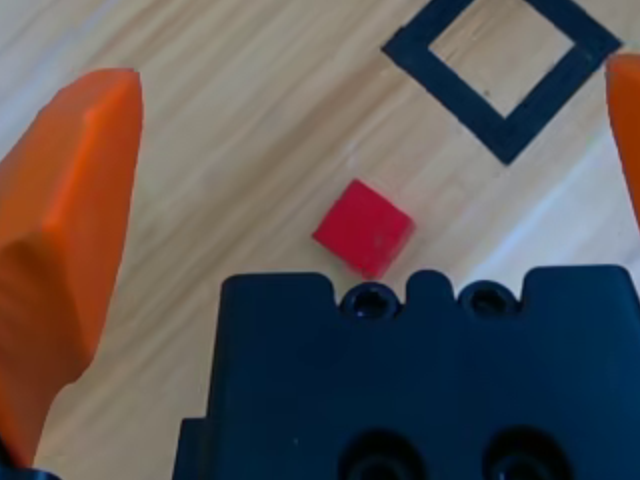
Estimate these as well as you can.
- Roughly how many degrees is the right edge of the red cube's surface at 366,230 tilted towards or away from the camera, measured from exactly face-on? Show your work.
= Normal (right, down, forward): x=-0.15, y=-0.06, z=-0.99
Result: 5 degrees towards the camera.
